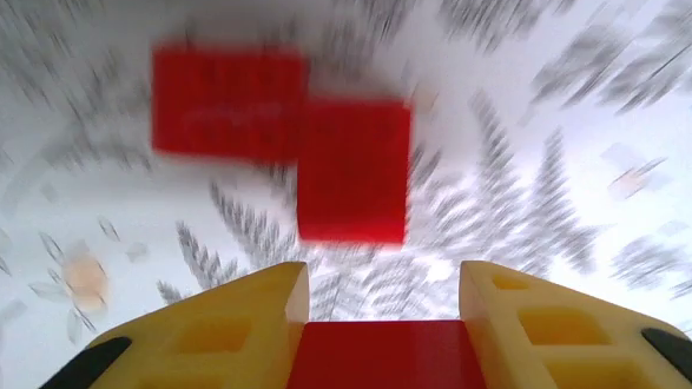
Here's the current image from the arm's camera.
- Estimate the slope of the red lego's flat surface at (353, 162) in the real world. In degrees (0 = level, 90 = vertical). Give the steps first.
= Normal (right, down, forward): (-0.08, 0.29, -0.95)
Up: (-0.05, 0.26, -0.96)
Result: 3°
